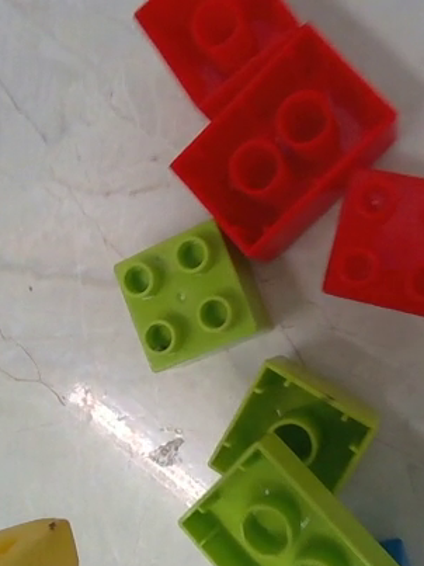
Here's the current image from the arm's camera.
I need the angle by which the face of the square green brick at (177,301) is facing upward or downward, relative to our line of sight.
Upward by 1°

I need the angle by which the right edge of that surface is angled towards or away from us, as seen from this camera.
Towards us by 21°

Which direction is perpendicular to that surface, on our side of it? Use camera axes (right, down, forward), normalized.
x=-0.30, y=-0.06, z=-0.95

